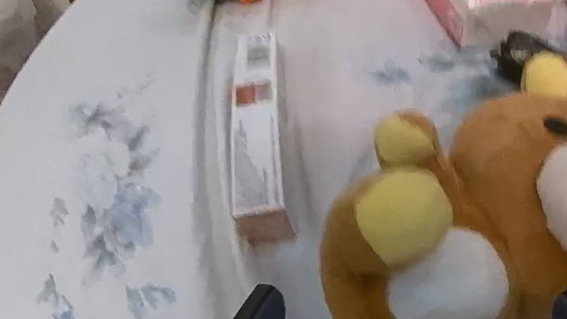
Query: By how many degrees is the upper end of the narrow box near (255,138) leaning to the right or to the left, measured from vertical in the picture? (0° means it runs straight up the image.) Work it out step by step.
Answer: Ends: upper (256,32); lower (261,244)
Result: left by 1 degree
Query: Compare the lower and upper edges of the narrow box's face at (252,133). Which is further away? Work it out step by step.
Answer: Normal (right, down, forward): [-0.20, -0.50, -0.84]
Result: upper
